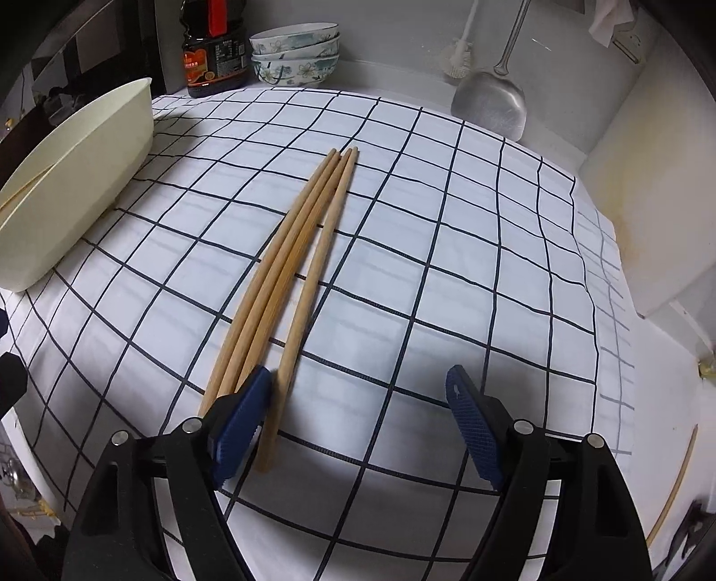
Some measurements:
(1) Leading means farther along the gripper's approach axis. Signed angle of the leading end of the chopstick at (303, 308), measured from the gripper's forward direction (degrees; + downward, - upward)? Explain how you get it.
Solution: Ends: upper (357, 149); lower (262, 471)
Axis, lower to upper (right, down, forward): (0.17, -0.84, 0.52)
Fingers: (0.00, -0.20, 0.98)
Result: -46
